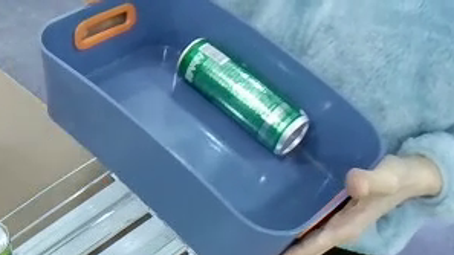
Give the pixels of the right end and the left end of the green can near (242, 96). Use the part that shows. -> (299, 143) and (182, 52)
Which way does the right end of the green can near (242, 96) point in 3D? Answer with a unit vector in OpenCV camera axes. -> x=0.73, y=0.60, z=-0.33
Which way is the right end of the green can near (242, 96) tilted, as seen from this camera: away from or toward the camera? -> toward
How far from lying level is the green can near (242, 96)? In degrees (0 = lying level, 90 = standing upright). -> 1 degree
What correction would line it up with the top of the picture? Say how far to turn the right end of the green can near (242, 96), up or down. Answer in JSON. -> {"turn": "up", "degrees": 38}
